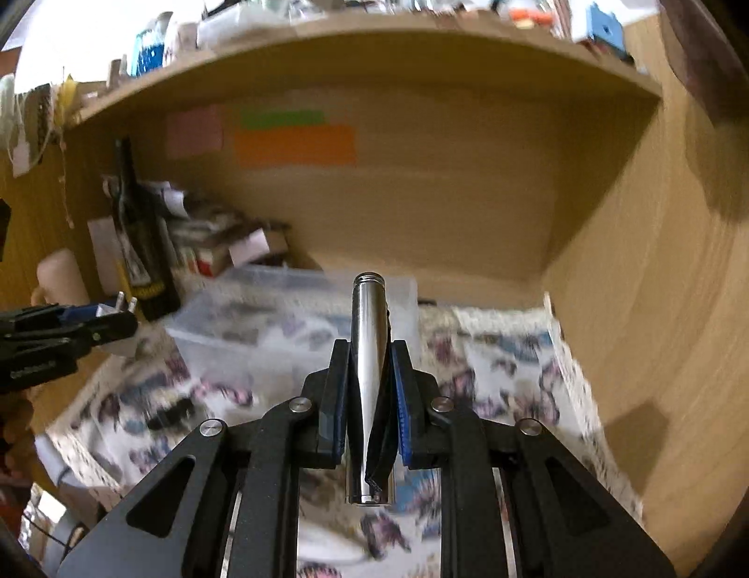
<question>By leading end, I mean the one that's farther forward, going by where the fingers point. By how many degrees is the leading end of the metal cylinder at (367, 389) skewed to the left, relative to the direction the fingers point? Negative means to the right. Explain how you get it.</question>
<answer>Ends: upper (374, 272); lower (360, 504)
Axis, lower to upper (right, down, forward): x=0.04, y=-0.75, z=0.65
Fingers: x=-0.03, y=-0.29, z=0.96
Result: -4</answer>
